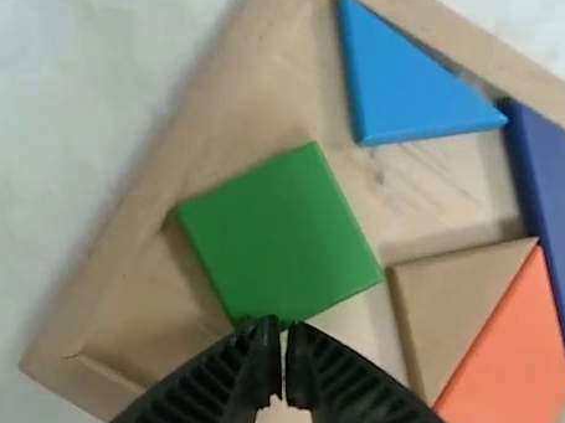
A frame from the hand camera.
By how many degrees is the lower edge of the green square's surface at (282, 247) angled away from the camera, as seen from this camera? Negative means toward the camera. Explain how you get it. Normal (right, down, forward): [0.00, -0.06, -1.00]
Result: 0
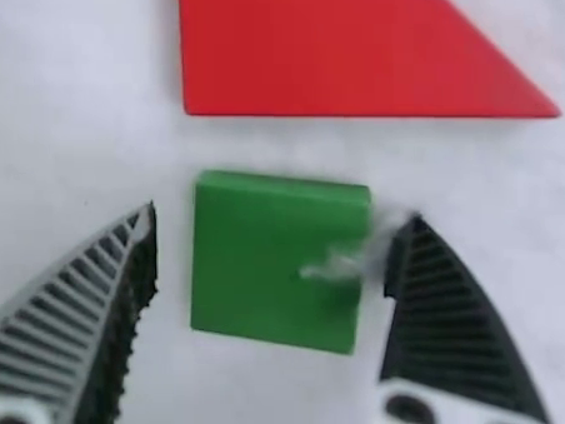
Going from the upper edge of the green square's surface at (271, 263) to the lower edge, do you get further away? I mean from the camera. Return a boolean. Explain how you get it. Normal (right, down, forward): [-0.05, 0.47, -0.88]
Result: True
